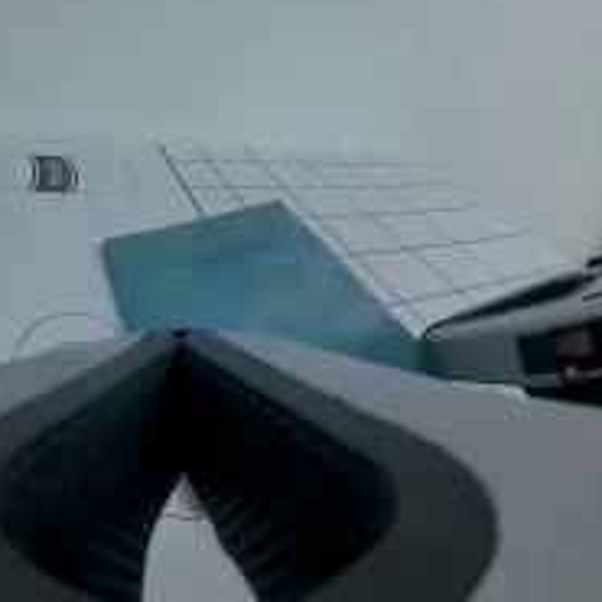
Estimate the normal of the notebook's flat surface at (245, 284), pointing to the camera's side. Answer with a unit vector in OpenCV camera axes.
x=0.08, y=-0.74, z=-0.67

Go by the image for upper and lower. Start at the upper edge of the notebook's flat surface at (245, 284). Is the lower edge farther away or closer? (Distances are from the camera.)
closer

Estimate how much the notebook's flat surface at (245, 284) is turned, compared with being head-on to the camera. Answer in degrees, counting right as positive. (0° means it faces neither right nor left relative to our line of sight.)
2

